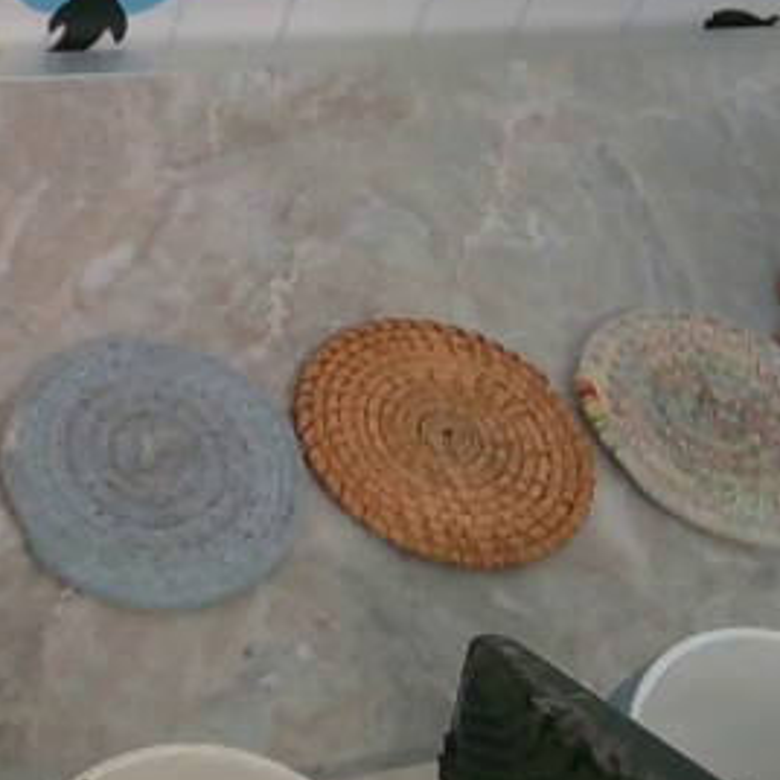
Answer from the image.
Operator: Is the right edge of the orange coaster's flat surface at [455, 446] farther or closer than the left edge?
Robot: farther
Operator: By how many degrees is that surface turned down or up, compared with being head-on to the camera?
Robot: 38 degrees up
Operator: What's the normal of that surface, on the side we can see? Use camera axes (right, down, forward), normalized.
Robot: [0.32, -0.61, -0.73]
